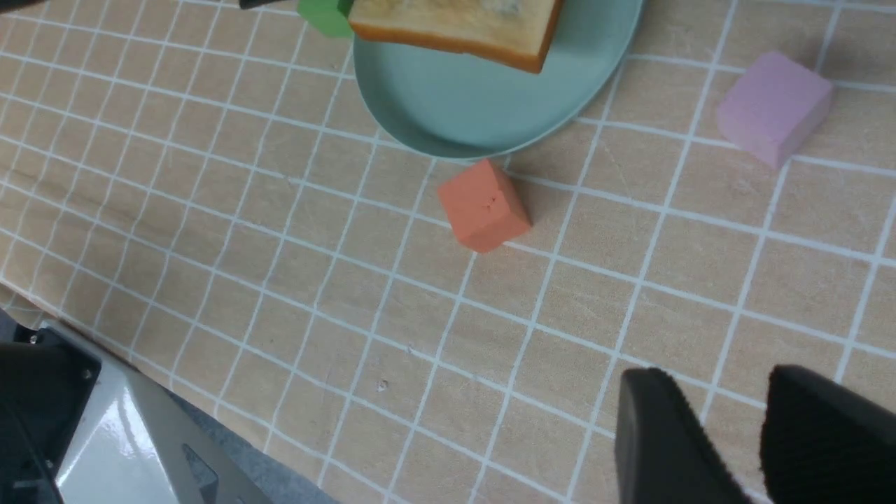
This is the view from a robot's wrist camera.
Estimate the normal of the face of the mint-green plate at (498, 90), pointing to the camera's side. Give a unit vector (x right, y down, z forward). [-0.45, -0.19, -0.87]
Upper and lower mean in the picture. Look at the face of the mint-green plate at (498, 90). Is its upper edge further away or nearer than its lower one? further away
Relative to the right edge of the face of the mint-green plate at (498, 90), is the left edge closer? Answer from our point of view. no
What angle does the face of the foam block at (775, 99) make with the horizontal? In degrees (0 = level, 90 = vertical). 1 degree
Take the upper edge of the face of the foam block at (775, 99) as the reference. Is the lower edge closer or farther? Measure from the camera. closer
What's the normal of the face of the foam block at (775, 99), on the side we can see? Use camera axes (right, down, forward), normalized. [-0.45, -0.20, -0.87]
